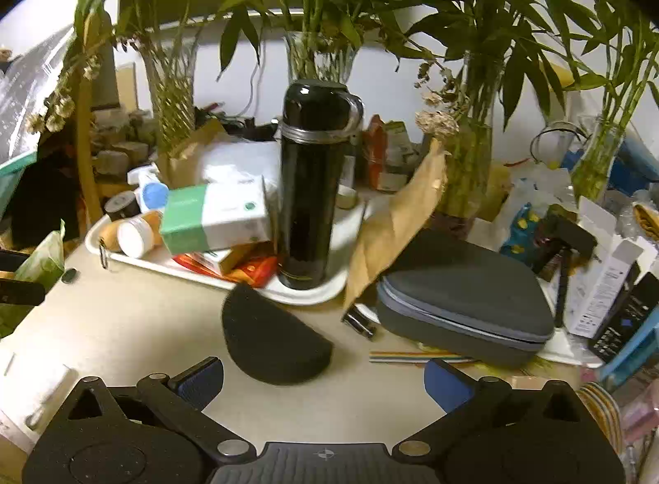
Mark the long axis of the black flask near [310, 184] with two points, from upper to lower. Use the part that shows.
[325, 81] and [296, 289]
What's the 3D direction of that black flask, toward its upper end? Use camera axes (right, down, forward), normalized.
x=0.15, y=-0.77, z=-0.62
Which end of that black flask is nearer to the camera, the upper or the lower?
the upper end
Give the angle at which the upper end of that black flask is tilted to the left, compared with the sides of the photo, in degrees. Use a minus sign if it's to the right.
-8
